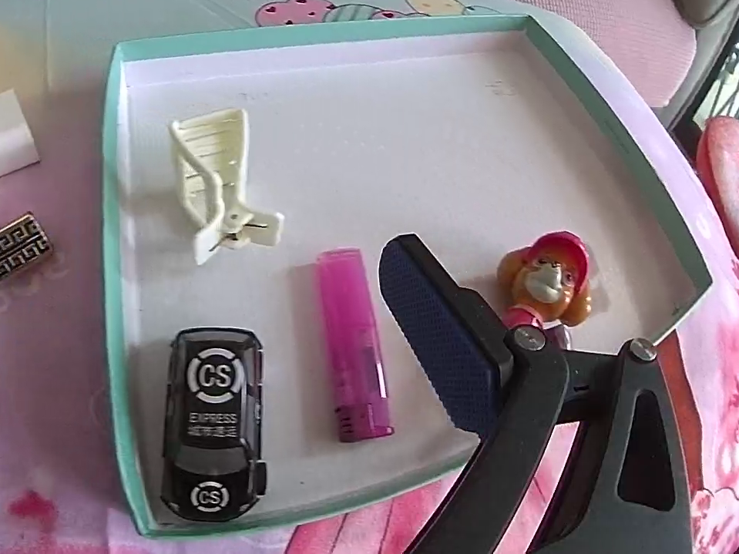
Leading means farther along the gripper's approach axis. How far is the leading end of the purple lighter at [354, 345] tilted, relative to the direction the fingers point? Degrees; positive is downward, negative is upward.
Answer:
-27
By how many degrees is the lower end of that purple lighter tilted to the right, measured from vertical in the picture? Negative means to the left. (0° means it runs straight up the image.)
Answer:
9
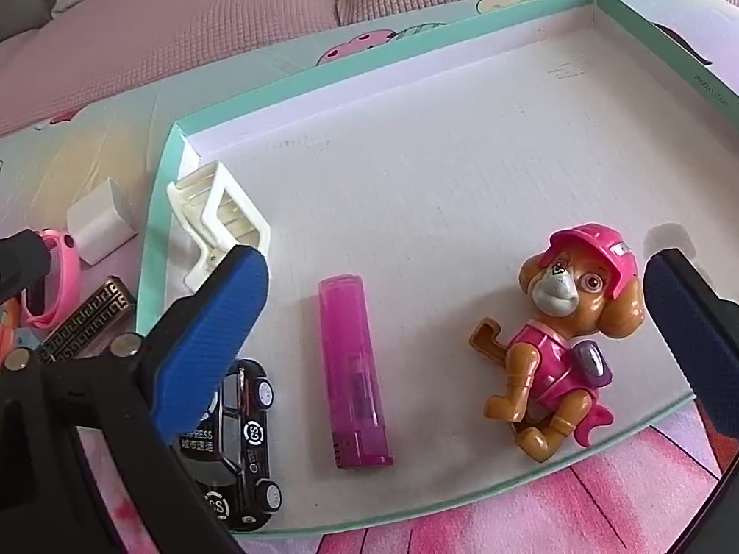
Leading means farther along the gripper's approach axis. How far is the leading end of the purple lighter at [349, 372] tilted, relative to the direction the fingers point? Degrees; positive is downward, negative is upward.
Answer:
-25
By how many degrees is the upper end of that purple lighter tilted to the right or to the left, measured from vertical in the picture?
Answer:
Left by 7 degrees.
